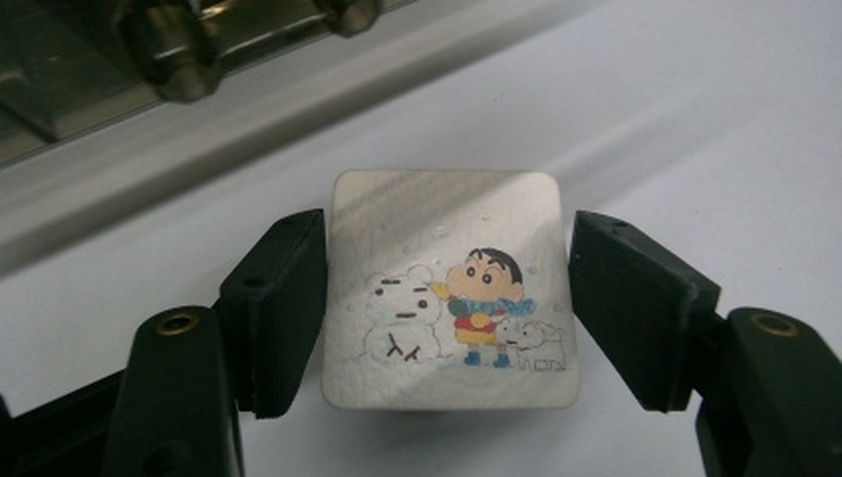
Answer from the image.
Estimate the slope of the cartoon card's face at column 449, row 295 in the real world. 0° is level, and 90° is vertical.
3°

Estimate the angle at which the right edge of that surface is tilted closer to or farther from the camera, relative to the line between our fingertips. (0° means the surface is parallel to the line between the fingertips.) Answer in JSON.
{"direction": "farther", "degrees": 1}

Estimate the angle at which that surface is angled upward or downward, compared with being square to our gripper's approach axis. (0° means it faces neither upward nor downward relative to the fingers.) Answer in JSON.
{"direction": "up", "degrees": 38}

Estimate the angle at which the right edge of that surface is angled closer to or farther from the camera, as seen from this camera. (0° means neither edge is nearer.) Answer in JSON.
{"direction": "farther", "degrees": 5}

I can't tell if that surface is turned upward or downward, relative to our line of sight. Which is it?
up

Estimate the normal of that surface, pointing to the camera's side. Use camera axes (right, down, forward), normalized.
(0.01, -0.35, -0.94)

